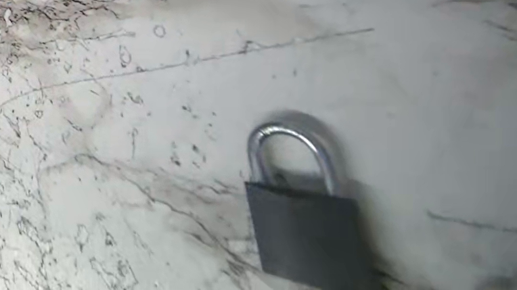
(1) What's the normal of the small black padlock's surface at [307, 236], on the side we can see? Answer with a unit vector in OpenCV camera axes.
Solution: x=-0.29, y=0.01, z=-0.96
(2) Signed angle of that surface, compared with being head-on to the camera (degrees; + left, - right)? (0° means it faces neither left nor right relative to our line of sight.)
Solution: 15
